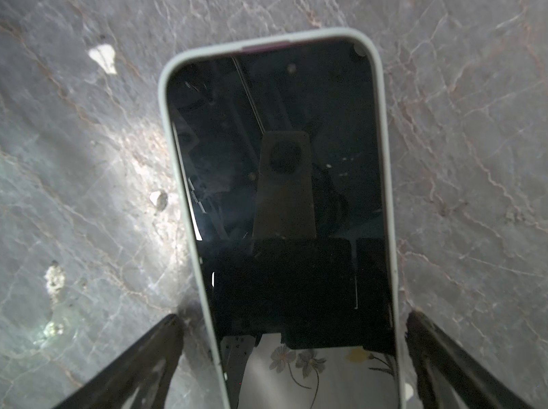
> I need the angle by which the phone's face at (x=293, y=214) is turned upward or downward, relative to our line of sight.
12 degrees down
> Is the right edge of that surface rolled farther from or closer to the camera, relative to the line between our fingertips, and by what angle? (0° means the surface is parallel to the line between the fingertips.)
2 degrees farther
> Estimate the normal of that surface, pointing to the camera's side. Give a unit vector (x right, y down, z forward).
(-0.04, 0.17, -0.98)
